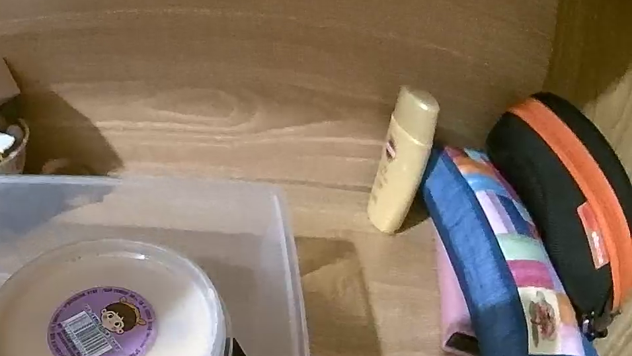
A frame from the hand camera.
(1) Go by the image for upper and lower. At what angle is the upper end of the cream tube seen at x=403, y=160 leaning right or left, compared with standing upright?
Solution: left by 1°
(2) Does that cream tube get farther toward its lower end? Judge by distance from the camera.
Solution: yes
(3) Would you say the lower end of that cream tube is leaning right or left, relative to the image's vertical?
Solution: left
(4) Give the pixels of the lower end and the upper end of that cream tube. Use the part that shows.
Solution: x=380, y=230 and x=420, y=90
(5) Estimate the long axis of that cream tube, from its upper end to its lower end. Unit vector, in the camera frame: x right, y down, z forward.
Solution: (-0.19, 0.83, 0.52)
